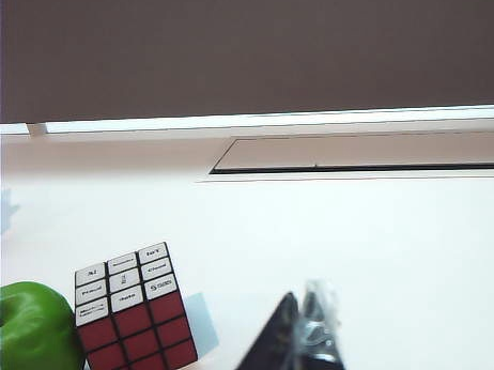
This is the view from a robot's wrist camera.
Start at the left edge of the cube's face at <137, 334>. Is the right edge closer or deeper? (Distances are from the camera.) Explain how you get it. Normal (right, down, forward): [0.27, 0.43, -0.86]
Result: deeper
